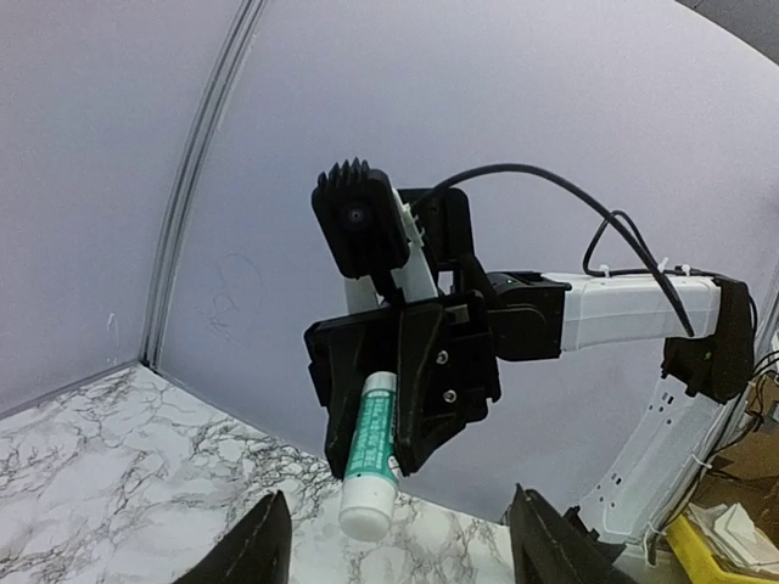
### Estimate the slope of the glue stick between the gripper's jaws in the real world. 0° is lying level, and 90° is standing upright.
13°

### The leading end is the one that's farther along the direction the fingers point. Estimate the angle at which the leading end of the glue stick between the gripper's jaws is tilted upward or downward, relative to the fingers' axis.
0°

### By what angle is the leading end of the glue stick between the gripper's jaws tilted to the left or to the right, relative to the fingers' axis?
1° right

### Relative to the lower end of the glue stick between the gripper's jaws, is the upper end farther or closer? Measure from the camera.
Farther

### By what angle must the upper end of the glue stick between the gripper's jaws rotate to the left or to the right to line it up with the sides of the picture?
Turn it 6° left

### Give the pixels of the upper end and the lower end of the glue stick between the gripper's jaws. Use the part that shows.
(x=380, y=371) and (x=363, y=541)

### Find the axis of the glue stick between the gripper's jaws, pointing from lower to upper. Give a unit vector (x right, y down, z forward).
[0.04, -0.40, 0.91]

